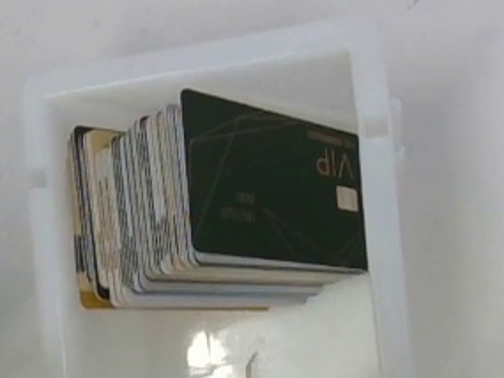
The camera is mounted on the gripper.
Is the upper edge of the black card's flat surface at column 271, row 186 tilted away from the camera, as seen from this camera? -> yes
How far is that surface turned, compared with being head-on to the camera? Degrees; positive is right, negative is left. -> 41
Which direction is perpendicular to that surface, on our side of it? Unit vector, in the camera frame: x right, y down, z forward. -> x=0.62, y=-0.24, z=-0.75
